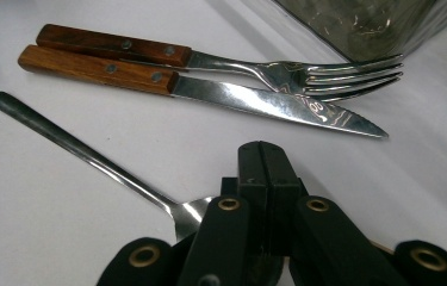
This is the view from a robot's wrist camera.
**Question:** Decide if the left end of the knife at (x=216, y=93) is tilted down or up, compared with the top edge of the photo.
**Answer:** up

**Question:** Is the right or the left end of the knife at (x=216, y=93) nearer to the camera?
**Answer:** right

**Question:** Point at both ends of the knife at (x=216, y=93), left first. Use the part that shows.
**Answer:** (x=18, y=53) and (x=388, y=129)

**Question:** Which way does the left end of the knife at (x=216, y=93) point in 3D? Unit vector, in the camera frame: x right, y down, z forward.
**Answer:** x=-0.96, y=-0.22, z=0.16

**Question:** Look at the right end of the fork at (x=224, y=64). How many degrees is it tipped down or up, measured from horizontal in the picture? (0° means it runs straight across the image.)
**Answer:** 9° down

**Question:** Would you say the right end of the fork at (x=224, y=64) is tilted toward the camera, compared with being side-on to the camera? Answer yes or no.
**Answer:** yes

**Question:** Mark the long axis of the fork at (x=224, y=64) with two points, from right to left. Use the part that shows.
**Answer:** (x=395, y=92) and (x=35, y=35)

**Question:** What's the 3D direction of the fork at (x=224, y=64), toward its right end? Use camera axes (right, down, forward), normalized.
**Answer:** x=0.97, y=0.19, z=-0.15

